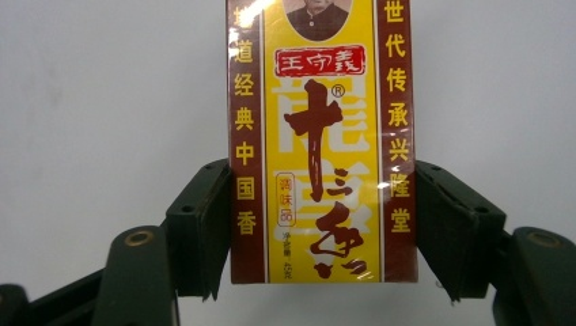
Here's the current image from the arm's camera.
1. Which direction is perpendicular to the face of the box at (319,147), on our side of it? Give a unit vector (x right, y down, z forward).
(-0.05, -0.02, -1.00)
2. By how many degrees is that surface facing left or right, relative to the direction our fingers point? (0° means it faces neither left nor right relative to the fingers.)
left by 3°
